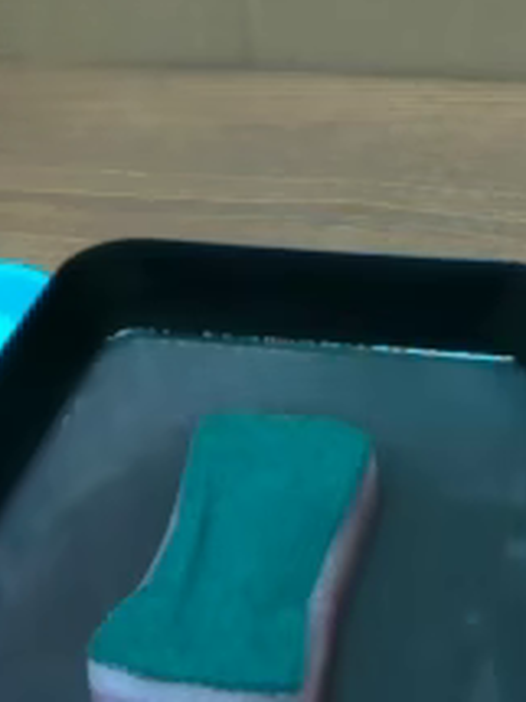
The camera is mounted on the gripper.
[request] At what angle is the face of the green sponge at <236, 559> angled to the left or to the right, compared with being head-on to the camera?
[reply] Left by 6°
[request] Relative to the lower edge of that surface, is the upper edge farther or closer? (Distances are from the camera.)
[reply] Farther
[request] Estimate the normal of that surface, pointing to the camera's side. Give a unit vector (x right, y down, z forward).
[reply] [-0.05, -0.79, -0.62]
